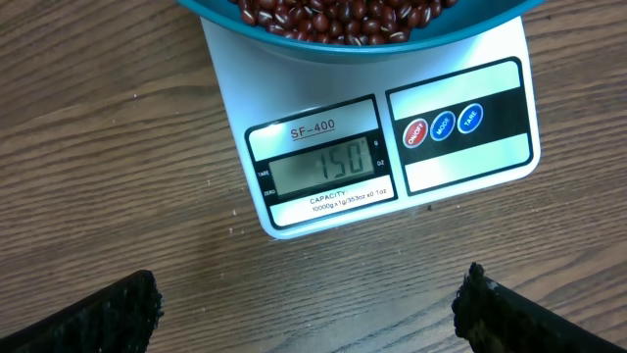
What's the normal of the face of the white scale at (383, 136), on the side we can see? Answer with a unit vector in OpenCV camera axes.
x=0.00, y=0.17, z=-0.99
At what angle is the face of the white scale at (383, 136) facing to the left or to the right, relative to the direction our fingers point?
1° right.
